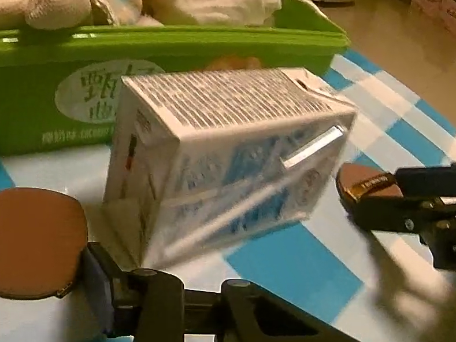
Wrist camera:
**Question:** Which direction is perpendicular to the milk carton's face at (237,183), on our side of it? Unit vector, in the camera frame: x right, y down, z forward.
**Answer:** (0.59, 0.60, -0.54)

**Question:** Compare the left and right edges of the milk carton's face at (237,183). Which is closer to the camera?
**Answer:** the left edge

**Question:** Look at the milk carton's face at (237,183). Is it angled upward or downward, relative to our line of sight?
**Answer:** downward

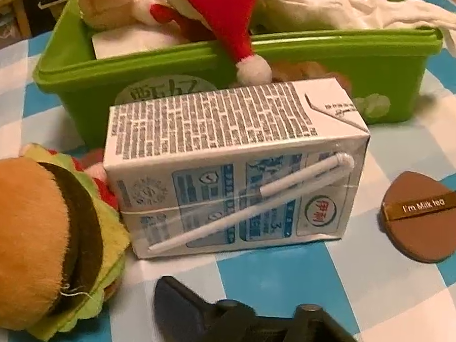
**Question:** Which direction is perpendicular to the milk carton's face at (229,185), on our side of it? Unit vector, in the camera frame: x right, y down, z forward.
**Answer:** (0.12, 0.69, -0.71)

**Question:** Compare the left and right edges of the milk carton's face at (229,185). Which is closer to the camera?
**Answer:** the left edge

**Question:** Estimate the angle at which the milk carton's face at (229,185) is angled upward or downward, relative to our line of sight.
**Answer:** 46° downward

